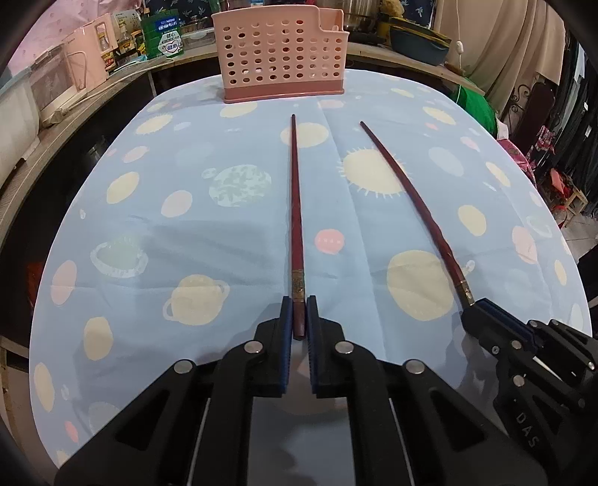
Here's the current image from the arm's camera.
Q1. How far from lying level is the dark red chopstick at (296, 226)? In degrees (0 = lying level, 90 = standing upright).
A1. 0°

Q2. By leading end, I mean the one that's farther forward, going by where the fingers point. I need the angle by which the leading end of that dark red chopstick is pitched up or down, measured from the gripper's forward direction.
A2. 42° up

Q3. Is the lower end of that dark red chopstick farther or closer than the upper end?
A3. closer

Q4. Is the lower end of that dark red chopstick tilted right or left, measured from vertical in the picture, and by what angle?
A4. 2° right

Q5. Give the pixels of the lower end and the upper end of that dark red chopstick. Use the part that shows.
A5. (299, 339) and (293, 114)

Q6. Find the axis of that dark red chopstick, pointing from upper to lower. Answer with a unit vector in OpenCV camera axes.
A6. x=0.03, y=0.84, z=-0.53

